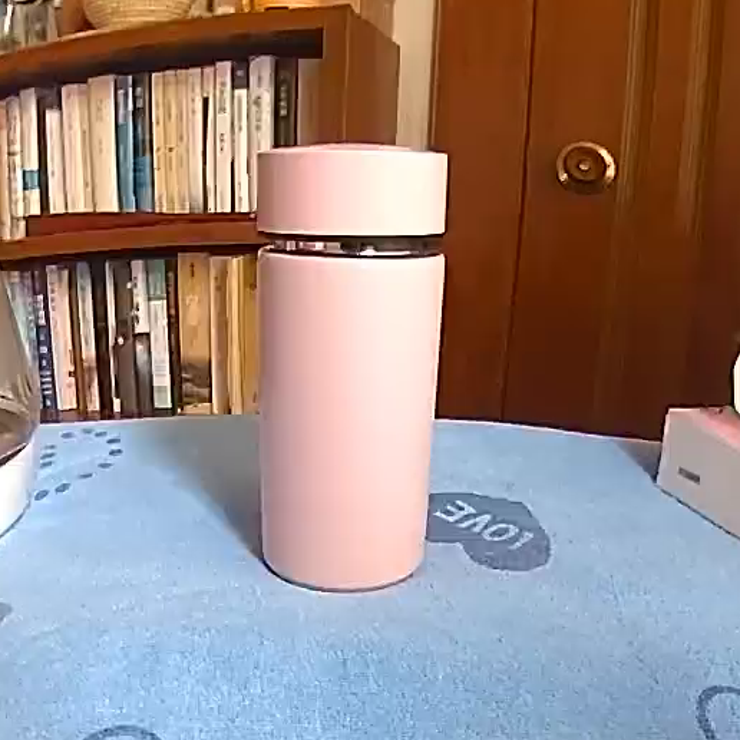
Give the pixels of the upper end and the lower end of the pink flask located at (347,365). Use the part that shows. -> (355,145) and (340,590)
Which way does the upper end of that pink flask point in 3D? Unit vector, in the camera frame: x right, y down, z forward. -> (0.04, -0.97, -0.25)
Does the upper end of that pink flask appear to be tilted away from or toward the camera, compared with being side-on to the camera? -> Toward
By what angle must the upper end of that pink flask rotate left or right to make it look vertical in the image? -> Turn it left by 2°
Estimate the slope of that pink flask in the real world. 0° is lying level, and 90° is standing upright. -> 89°
